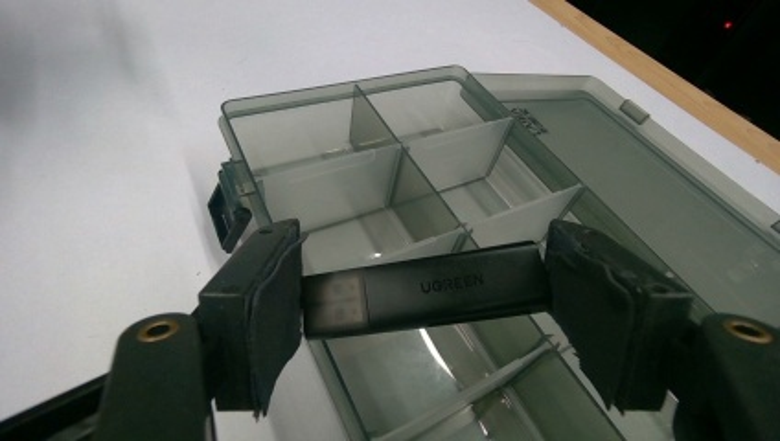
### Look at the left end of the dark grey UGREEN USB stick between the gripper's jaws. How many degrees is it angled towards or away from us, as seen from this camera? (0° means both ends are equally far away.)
Towards by 4 deg.

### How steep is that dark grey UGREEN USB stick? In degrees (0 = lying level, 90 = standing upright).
13 deg.

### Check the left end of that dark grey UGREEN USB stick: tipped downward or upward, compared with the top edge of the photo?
Down.

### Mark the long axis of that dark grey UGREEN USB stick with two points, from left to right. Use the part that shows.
(302, 314) and (545, 273)

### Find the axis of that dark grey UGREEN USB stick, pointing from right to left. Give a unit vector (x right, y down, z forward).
(-0.99, 0.17, -0.02)

